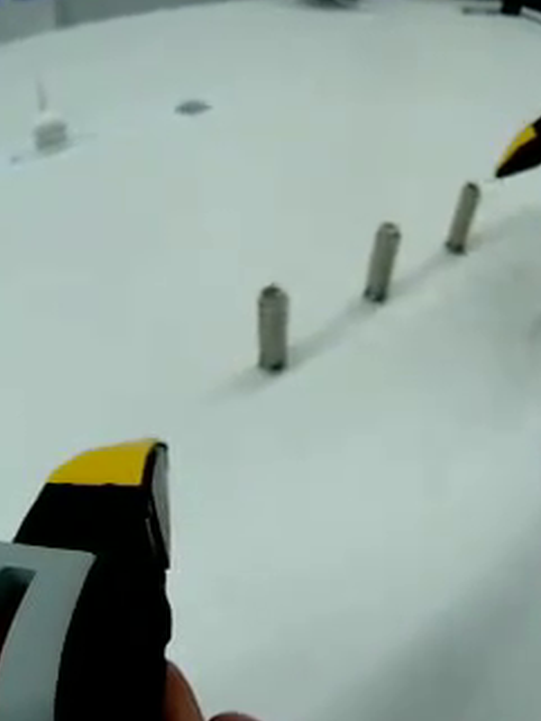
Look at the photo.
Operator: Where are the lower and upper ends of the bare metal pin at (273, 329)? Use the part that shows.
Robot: (273, 371) and (274, 286)
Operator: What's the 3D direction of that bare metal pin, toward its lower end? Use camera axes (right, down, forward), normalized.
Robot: x=0.00, y=0.64, z=0.77
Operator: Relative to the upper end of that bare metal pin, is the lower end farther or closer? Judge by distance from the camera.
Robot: Farther
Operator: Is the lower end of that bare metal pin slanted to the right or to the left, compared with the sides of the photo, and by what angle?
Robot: 1 degree to the left
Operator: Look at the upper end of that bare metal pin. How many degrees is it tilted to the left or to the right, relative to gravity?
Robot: 0 degrees
